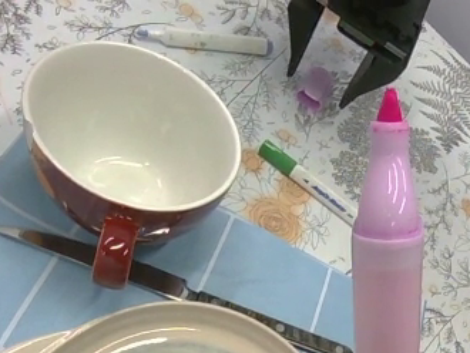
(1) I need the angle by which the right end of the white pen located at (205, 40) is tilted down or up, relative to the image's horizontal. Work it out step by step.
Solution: Ends: right (271, 47); left (134, 32)
Result: Down by 6 deg.
